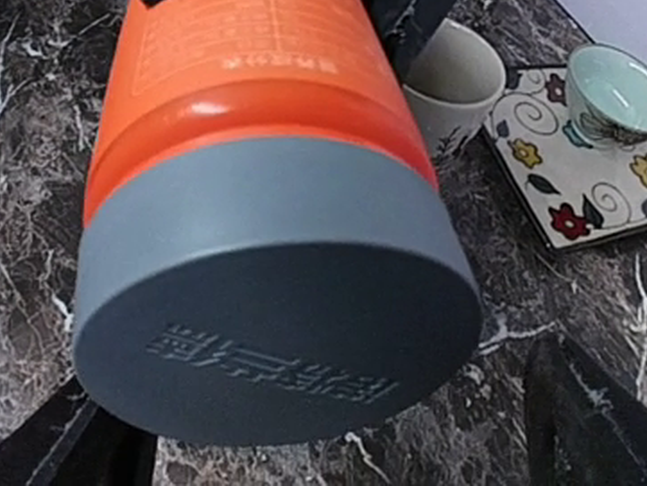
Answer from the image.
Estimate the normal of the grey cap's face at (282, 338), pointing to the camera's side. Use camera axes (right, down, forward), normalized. [0.17, 0.73, -0.66]
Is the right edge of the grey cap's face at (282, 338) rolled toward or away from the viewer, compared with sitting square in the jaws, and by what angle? Away by 11 deg
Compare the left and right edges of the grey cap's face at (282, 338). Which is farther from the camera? Right
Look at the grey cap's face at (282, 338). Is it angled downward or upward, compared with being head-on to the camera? Down
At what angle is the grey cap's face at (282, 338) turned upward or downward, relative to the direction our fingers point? Down by 5 deg
